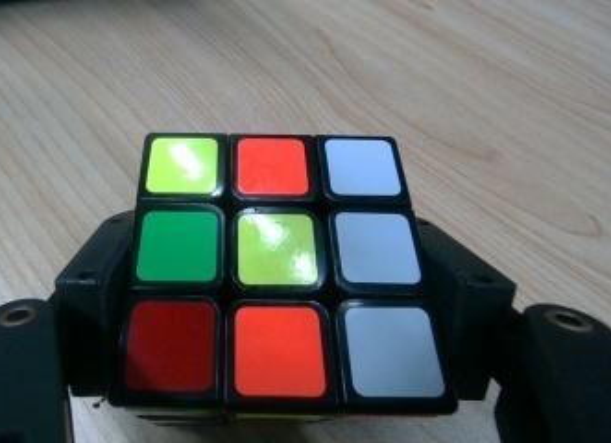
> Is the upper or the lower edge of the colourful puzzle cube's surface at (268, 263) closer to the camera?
the lower edge
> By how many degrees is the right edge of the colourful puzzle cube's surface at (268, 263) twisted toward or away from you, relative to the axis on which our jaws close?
1 degree toward me
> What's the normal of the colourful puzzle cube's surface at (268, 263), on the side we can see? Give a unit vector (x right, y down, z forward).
[0.17, -0.47, -0.87]
